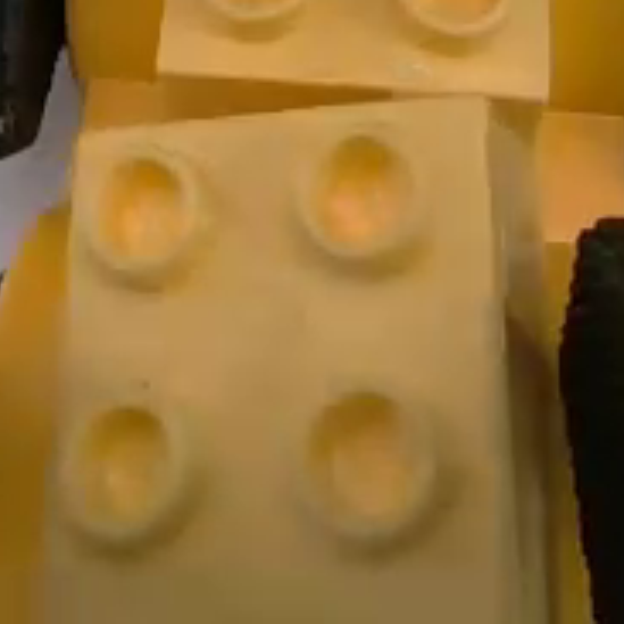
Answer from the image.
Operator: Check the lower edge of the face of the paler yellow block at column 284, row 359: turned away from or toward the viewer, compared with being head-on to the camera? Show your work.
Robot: Normal (right, down, forward): x=-0.07, y=-0.22, z=-0.97
Result: toward
